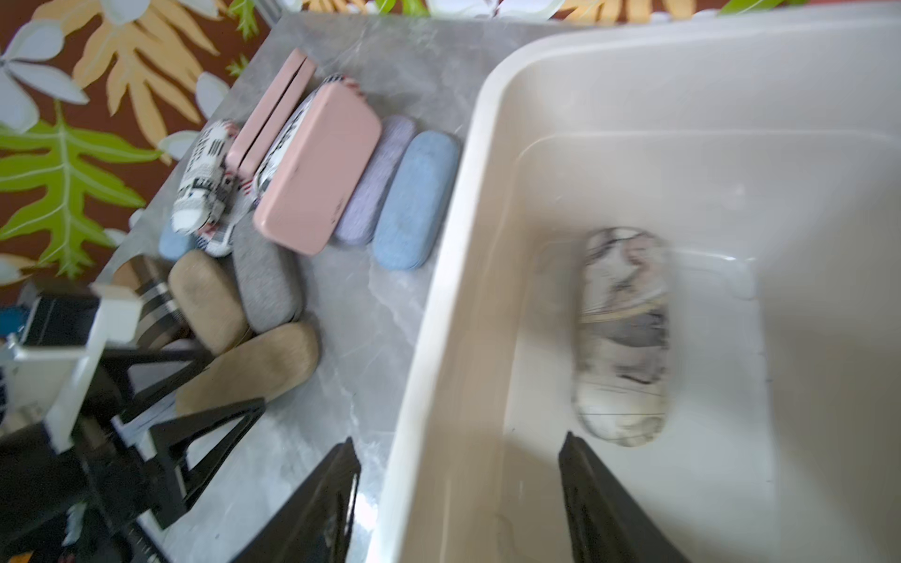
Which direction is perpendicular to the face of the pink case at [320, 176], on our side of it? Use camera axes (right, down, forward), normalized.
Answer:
x=0.72, y=0.32, z=-0.62
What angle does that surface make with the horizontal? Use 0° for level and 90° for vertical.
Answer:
75°
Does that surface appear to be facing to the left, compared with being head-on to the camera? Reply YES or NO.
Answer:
NO
